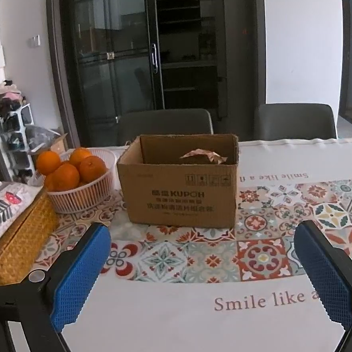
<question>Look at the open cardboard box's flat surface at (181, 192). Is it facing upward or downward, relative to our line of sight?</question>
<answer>down</answer>
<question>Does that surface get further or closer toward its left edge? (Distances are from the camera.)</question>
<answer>further</answer>
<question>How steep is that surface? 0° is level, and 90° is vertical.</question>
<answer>90°</answer>
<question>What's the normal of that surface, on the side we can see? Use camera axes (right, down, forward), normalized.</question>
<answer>[-0.21, 0.52, -0.83]</answer>
